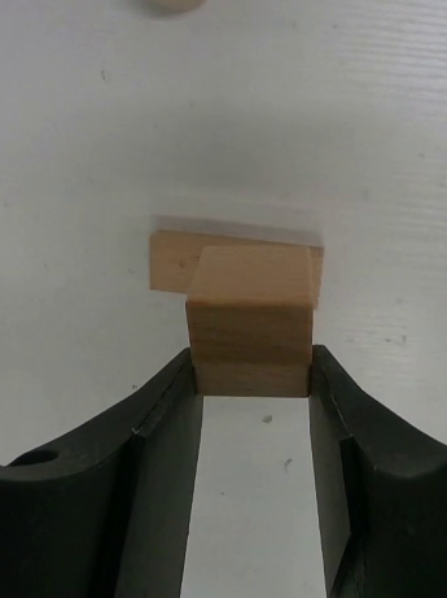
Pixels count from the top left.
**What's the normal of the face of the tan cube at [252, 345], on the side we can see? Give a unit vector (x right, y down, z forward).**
(-0.14, 0.46, -0.88)

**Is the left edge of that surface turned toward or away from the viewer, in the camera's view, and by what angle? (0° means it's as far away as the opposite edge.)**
Away from the viewer by 6°

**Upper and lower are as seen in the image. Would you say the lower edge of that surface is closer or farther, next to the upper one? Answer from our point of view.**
Farther

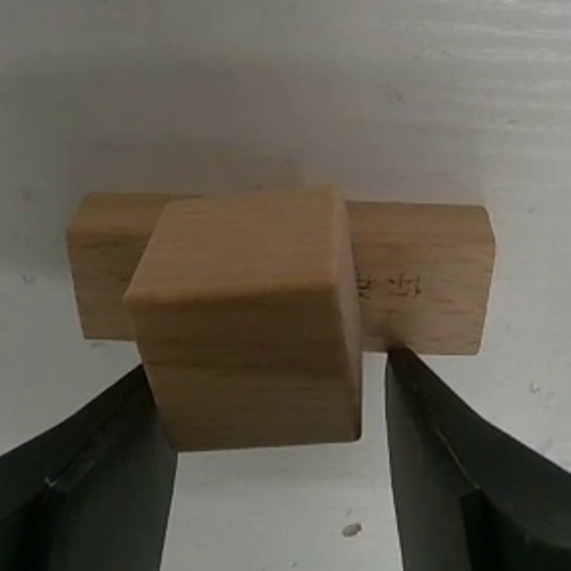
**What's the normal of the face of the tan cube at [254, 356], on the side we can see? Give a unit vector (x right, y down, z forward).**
(-0.06, 0.59, -0.81)

